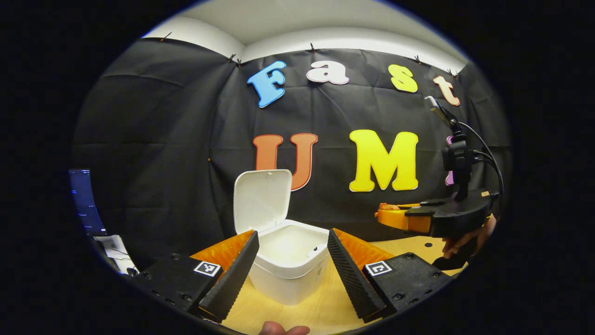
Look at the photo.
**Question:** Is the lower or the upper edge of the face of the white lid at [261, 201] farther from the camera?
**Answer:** The lower edge.

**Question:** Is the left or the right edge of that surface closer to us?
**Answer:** The left edge.

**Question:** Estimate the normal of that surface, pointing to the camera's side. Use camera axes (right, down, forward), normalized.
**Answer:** [0.81, 0.18, -0.56]

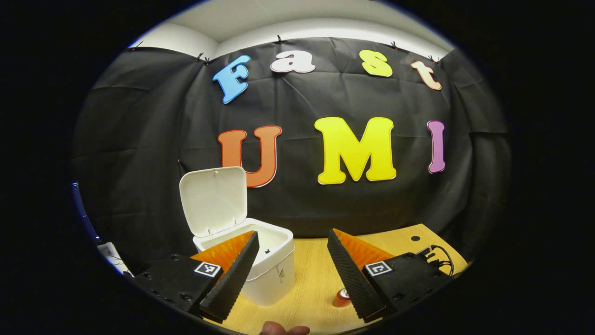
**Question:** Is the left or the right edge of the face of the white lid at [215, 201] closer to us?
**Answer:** The left edge.

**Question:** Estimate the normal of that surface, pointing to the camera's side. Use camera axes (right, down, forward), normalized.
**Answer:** [0.88, 0.15, -0.45]

